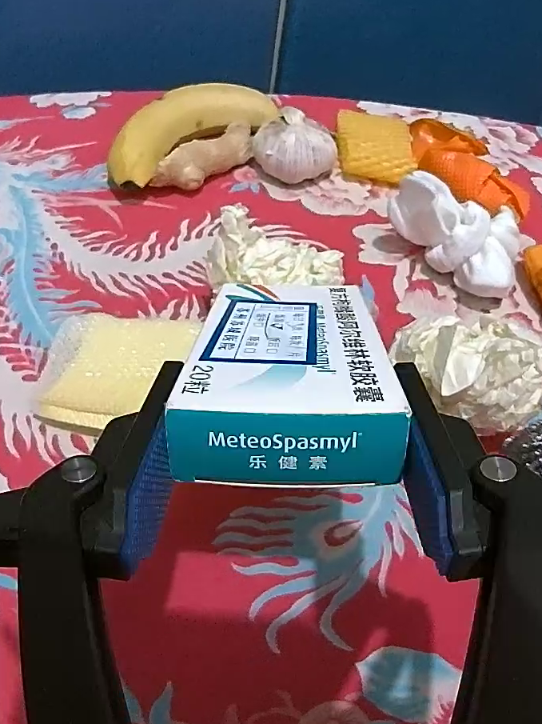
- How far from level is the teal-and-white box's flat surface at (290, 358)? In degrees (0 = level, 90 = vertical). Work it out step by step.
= Normal (right, down, forward): [0.00, -0.90, -0.43]
Up: [0.09, -0.57, -0.82]
Result: 30 degrees
